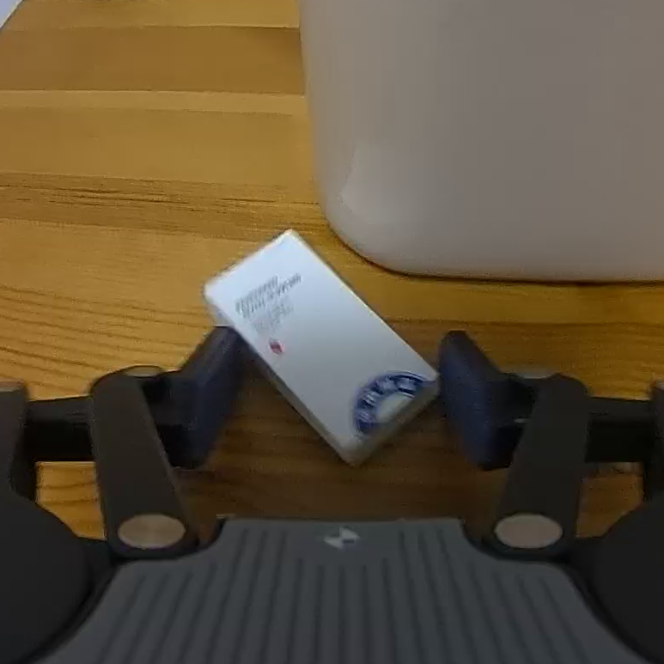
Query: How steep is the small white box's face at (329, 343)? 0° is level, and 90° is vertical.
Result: 2°
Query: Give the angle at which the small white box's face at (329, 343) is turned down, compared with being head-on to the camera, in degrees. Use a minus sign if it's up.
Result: -27
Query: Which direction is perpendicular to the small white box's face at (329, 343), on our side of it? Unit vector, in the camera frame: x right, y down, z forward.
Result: [0.00, -0.47, -0.88]
